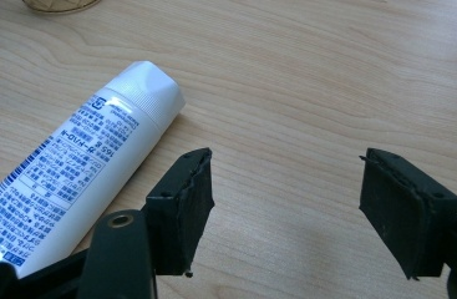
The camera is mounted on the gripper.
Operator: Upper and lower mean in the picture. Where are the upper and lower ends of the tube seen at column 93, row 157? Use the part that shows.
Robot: column 161, row 70 and column 1, row 272
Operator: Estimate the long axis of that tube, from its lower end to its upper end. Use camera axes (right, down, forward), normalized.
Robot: [0.48, -0.83, 0.29]
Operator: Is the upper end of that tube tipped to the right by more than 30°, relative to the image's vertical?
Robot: Yes
